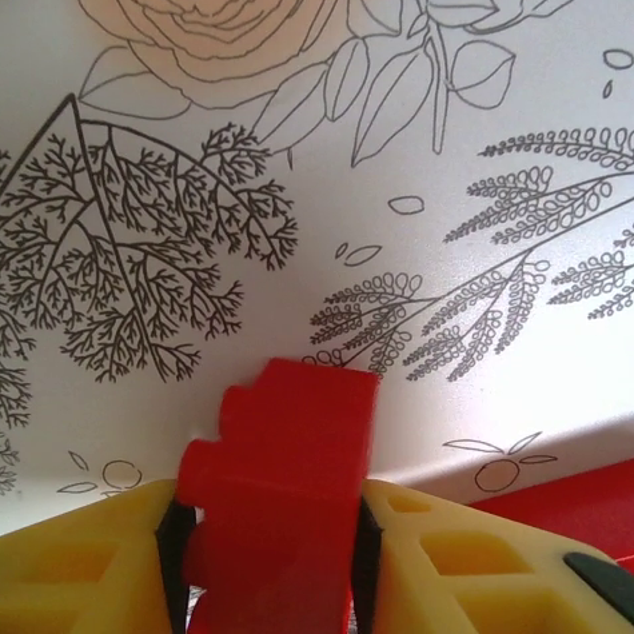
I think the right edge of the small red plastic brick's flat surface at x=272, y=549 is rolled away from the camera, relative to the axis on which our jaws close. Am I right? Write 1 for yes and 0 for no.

0

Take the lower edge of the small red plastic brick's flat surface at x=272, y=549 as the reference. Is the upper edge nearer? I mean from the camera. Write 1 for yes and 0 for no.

1

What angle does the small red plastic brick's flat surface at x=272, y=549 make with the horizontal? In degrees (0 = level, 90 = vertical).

10 degrees.

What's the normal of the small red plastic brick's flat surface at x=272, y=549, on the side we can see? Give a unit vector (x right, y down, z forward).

(-0.06, 0.34, -0.94)

